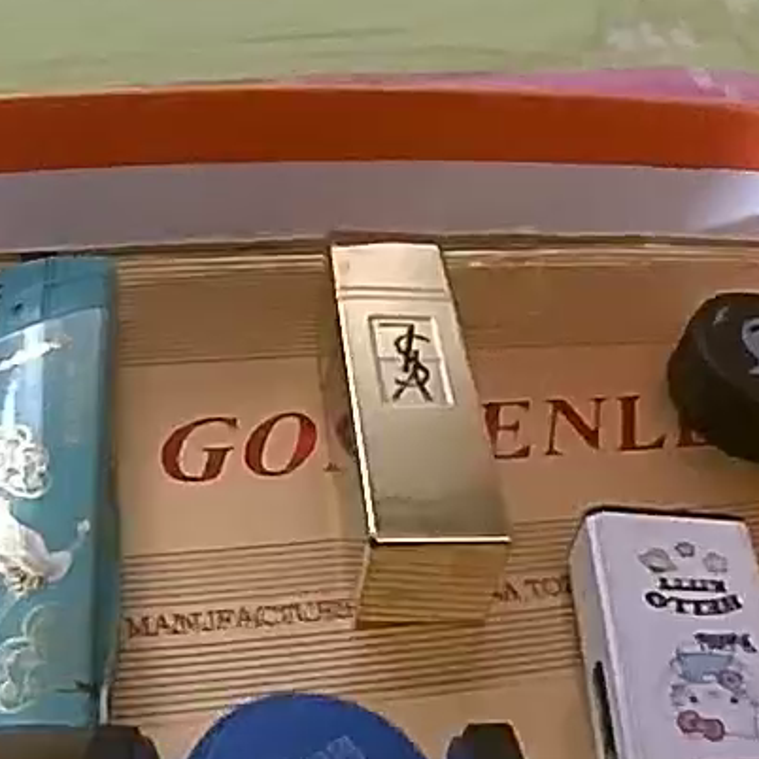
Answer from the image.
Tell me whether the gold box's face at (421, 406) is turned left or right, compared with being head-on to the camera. Right.
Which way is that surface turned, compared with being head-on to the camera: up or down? Up.
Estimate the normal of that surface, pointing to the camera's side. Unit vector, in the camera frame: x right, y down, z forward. [0.13, -0.71, -0.70]
